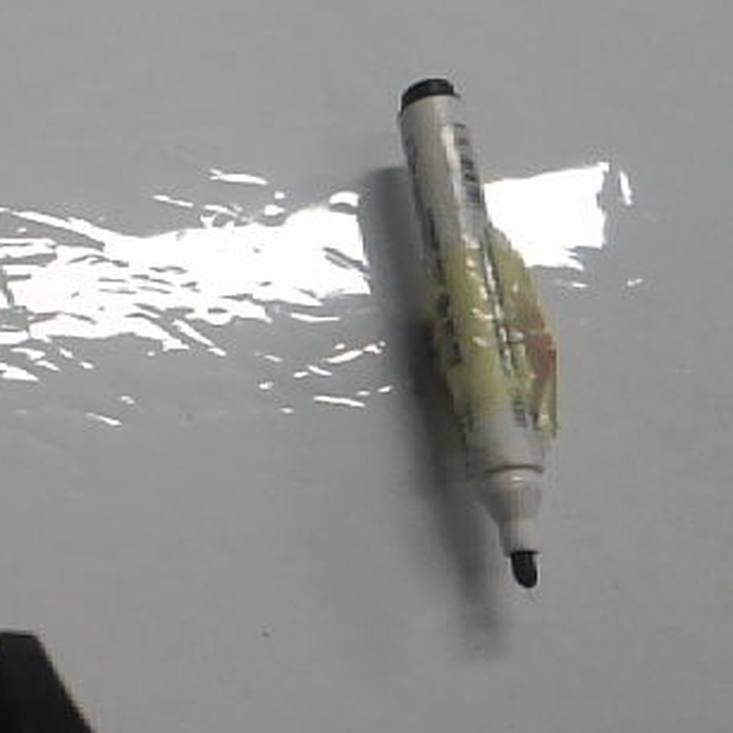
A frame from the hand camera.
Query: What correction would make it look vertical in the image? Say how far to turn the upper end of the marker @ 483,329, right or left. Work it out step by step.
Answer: Ends: upper 429,79; lower 540,585
Result: turn it 12° right
